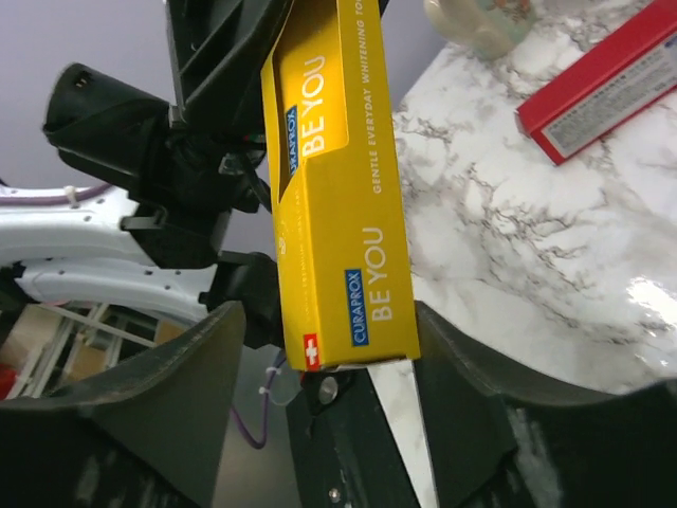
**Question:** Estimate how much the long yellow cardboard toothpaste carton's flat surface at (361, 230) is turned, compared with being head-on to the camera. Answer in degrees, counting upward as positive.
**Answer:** 15

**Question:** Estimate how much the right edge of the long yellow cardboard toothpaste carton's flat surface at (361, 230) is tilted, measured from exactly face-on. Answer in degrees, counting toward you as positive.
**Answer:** -15

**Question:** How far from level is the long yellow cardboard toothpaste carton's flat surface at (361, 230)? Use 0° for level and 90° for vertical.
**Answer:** 65 degrees

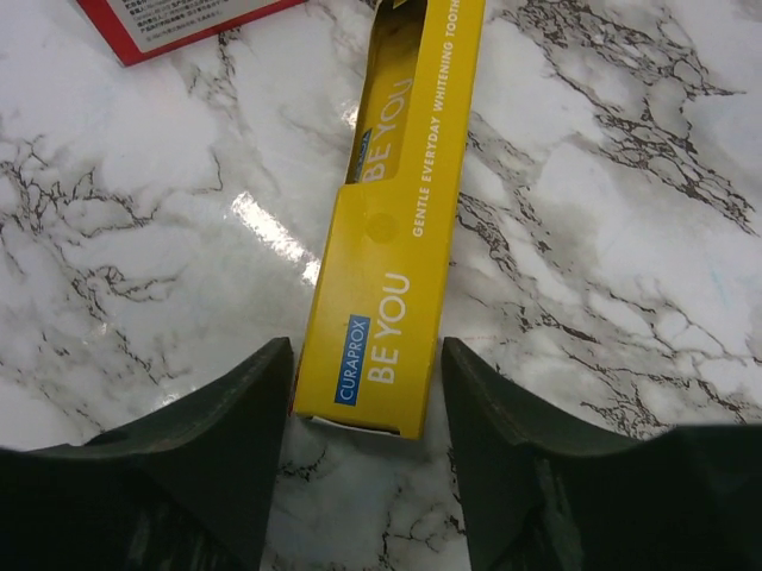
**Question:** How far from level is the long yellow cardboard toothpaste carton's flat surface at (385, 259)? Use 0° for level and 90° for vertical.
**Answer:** 1 degree

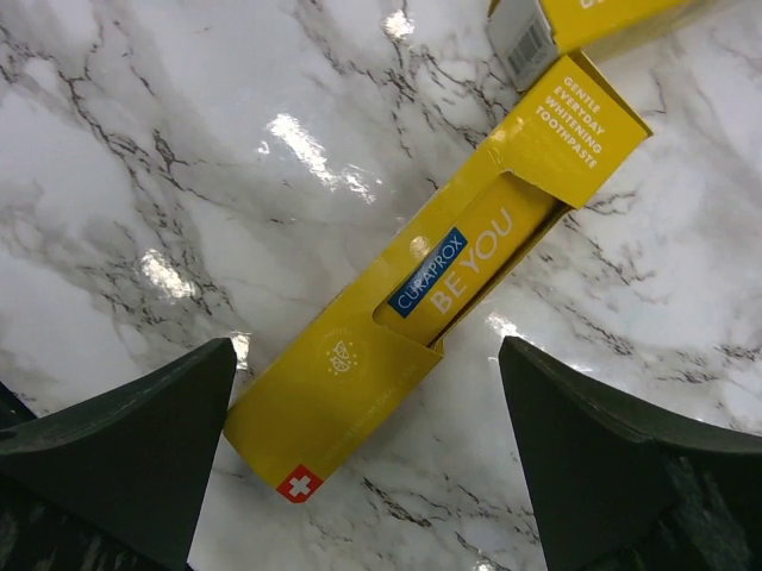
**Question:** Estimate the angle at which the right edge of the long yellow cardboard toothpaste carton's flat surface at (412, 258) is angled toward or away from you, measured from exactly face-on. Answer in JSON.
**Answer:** {"direction": "away", "degrees": 7}

